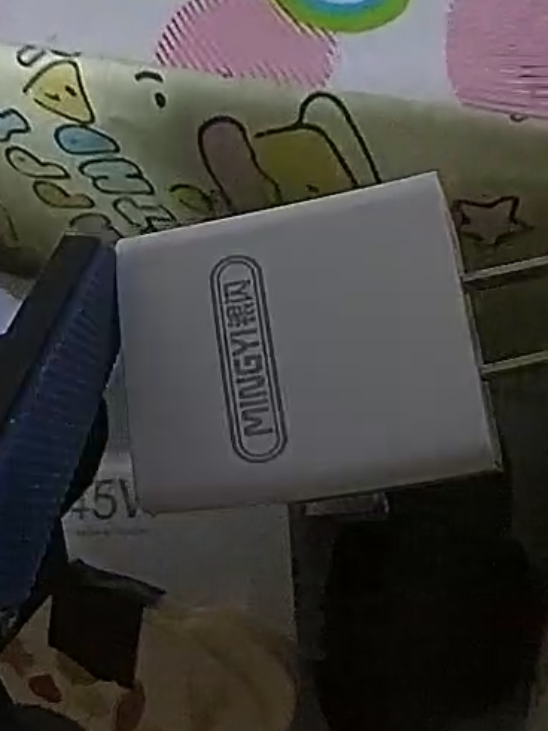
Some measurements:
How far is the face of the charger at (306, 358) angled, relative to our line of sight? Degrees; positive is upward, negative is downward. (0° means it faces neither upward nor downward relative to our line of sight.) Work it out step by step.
Normal (right, down, forward): [-0.25, -0.22, -0.94]
Result: 13
